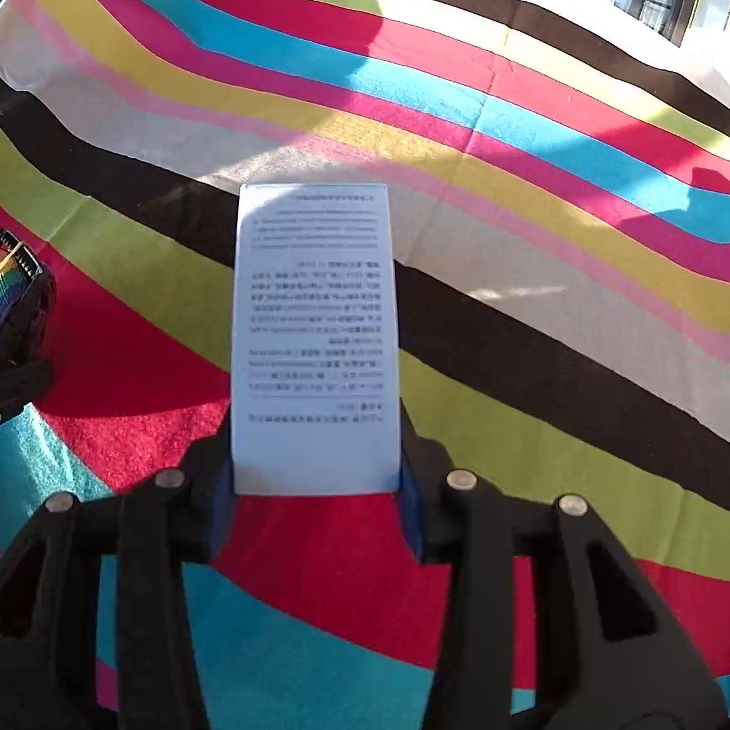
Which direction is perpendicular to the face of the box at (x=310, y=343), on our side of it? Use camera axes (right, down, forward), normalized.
(0.11, -0.08, -0.99)
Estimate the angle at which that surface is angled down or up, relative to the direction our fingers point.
27 deg up
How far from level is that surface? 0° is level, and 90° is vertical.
21 deg
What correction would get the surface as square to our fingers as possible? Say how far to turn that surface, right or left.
turn it 1 deg right
